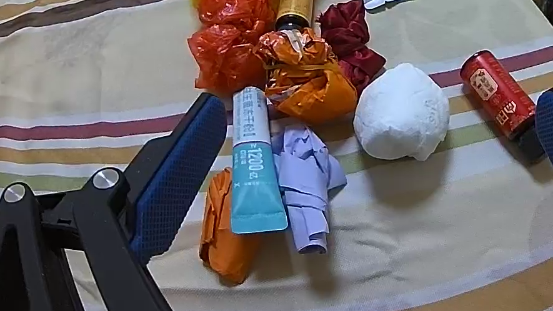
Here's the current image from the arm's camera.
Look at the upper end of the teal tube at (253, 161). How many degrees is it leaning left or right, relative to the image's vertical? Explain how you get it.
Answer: Ends: upper (250, 87); lower (261, 234)
Result: 4 deg left
